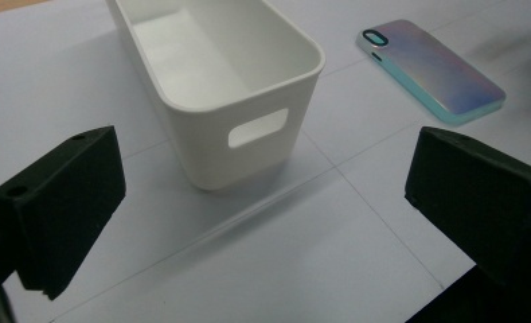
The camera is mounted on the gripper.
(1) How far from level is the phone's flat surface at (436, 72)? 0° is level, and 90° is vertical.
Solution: 1°
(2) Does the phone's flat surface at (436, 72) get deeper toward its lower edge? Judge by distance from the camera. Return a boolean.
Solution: false
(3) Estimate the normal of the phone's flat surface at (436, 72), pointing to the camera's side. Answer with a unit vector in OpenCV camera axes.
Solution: x=0.06, y=-0.56, z=-0.83
